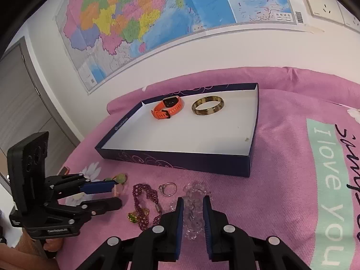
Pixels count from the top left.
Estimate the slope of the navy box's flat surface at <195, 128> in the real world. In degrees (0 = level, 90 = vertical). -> 1 degree
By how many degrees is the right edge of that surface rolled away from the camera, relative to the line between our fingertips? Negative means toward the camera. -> -19
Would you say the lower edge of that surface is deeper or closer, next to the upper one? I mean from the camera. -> closer
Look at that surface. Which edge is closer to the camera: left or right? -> right
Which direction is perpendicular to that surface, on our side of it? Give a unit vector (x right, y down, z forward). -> (-0.37, -0.75, -0.54)
